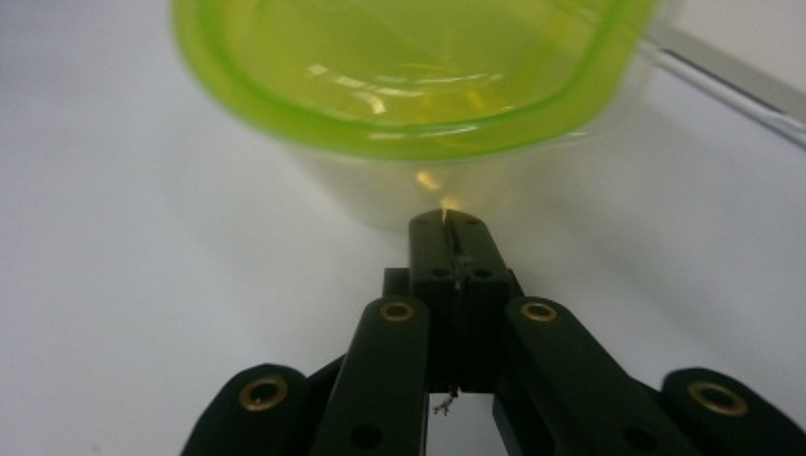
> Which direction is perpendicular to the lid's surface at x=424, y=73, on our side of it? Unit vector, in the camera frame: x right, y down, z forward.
[-0.05, -0.49, -0.87]
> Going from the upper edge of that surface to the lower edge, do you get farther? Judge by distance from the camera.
No
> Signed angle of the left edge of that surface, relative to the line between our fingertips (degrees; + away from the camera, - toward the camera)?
4
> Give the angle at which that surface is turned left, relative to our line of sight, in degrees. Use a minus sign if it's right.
1
